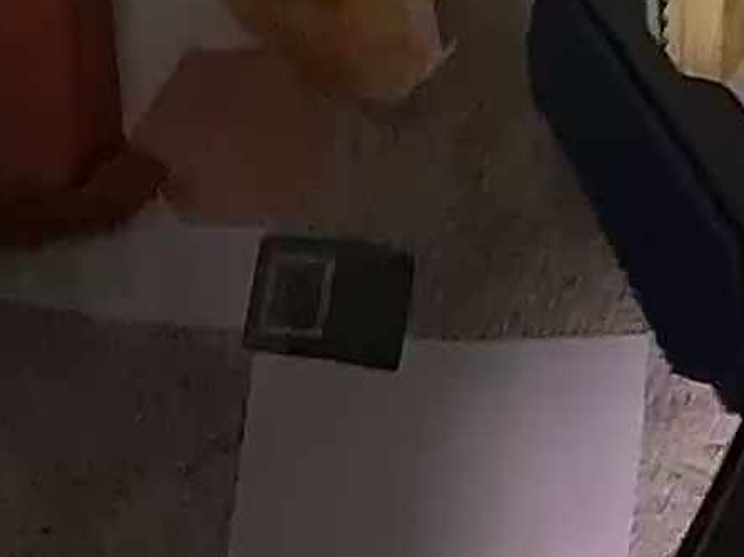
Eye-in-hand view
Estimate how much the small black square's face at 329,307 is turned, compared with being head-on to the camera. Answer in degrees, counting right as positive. -2
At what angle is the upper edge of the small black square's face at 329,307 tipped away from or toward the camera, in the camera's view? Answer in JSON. {"direction": "none", "degrees": 0}
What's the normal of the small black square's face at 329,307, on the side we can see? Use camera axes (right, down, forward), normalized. (0.00, -0.02, -1.00)
